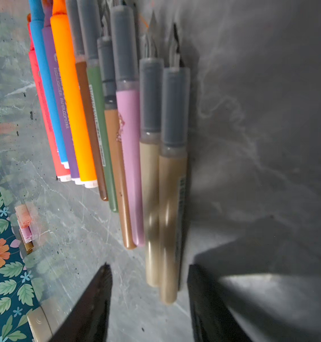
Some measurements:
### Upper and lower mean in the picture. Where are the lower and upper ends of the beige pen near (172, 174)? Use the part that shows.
(169, 304) and (176, 50)

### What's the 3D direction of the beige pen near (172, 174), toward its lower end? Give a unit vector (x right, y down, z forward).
(-0.01, 0.94, 0.34)

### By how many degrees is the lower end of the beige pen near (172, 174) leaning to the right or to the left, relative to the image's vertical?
Left by 1 degree.

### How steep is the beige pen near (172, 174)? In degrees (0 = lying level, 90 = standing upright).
1 degree.

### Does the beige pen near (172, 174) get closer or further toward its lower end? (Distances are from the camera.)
Further.

